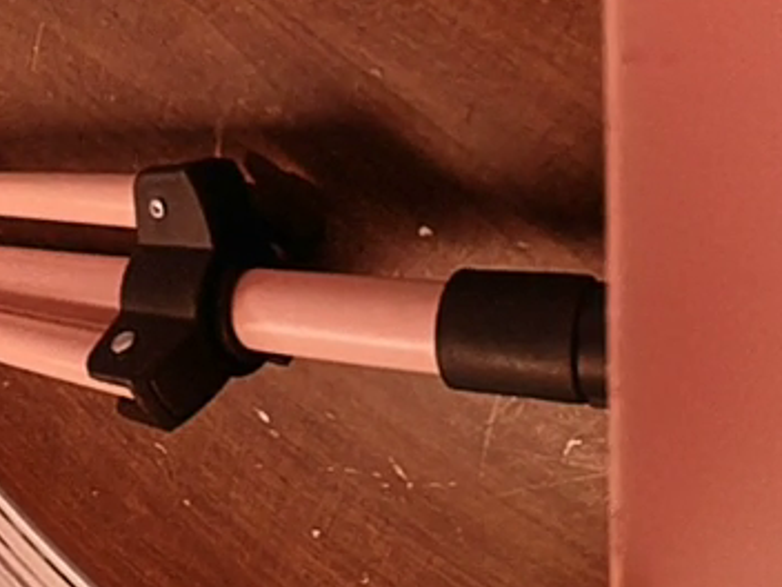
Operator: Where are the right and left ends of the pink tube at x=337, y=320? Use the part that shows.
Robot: x=441, y=333 and x=233, y=306
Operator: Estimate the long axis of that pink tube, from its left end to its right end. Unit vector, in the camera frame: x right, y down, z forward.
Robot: (0.89, 0.09, -0.45)
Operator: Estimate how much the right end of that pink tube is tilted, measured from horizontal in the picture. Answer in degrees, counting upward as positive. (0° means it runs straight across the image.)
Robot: -7
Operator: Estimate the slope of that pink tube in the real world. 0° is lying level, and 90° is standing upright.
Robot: 1 degree
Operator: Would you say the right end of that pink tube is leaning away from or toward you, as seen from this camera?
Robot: Toward me
